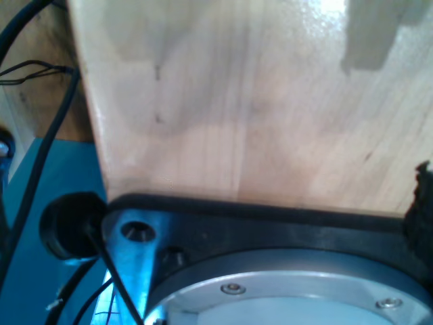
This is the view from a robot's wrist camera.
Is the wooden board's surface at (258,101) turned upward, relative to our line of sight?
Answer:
Nope
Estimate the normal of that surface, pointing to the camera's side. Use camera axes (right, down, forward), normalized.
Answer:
(-0.06, 0.70, -0.72)
